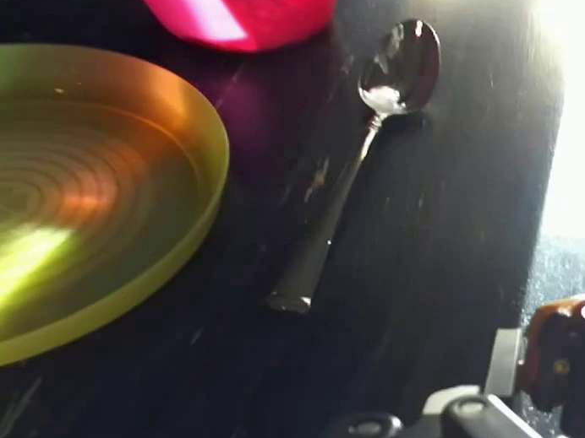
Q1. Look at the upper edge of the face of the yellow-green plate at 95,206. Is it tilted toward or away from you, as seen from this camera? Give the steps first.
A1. Normal (right, down, forward): x=-0.13, y=-0.69, z=-0.71
Result: Away

